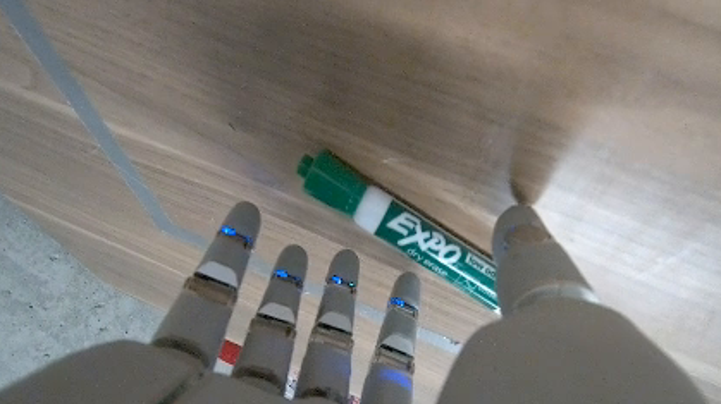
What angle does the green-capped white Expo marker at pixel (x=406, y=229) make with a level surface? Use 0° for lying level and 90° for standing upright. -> 3 degrees.
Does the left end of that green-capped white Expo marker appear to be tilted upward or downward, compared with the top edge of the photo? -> Upward.
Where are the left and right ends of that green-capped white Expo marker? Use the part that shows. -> (x=301, y=160) and (x=507, y=295)
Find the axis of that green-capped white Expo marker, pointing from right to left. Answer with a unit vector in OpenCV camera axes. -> [-0.86, -0.50, 0.08]
